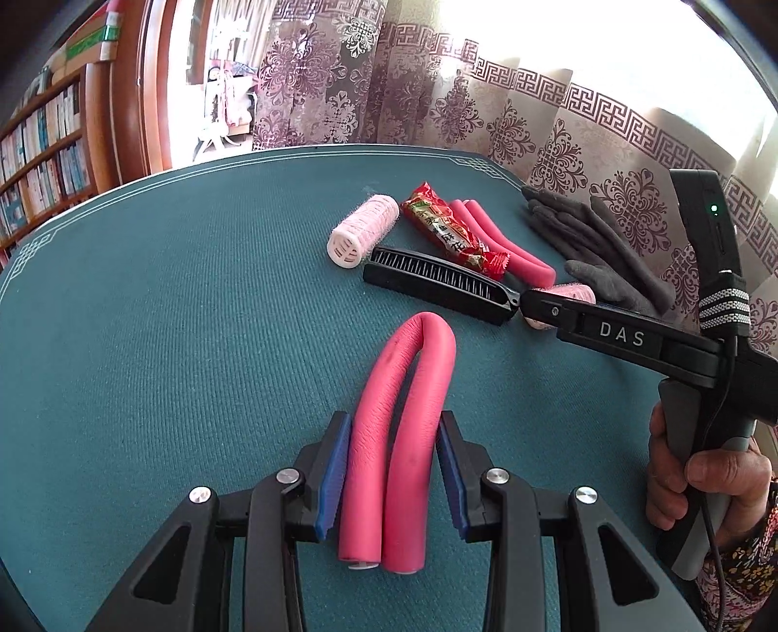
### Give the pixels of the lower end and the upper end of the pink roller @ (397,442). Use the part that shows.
(370,571) and (420,310)

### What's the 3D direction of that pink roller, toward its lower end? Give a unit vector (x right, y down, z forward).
[-0.19, 0.72, -0.66]

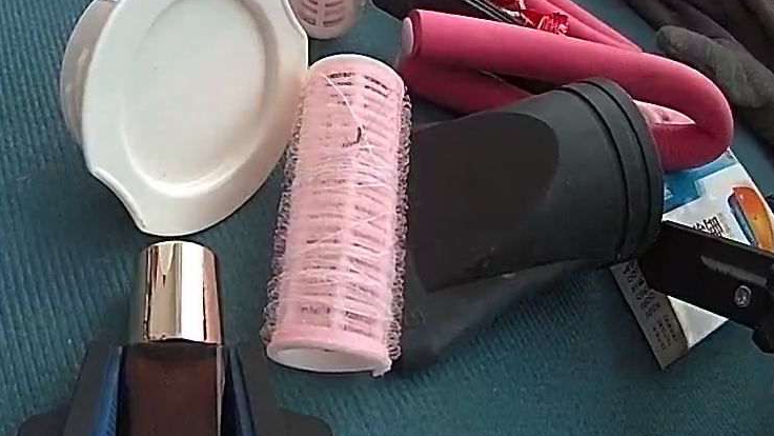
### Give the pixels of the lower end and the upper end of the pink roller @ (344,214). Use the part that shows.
(326,372) and (355,55)

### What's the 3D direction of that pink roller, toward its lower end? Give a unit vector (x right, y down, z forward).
[-0.06, 0.91, -0.42]

